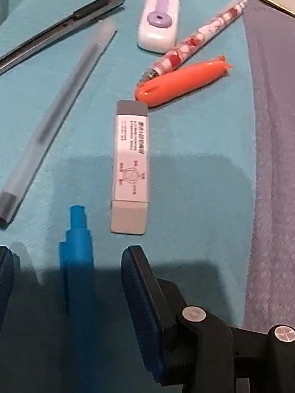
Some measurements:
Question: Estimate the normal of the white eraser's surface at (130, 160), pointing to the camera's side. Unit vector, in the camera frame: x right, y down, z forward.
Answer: [0.14, -0.39, -0.91]

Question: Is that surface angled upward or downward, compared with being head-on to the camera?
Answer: Upward.

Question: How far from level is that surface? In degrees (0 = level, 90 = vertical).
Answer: 1 degree.

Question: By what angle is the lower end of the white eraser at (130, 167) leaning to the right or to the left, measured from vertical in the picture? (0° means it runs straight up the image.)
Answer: 1 degree to the left.

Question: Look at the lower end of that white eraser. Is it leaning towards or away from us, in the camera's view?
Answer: Towards us.

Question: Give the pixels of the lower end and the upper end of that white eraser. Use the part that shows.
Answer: (128, 234) and (131, 100)

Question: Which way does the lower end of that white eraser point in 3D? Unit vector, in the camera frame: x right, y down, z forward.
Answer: [-0.01, 0.93, -0.37]

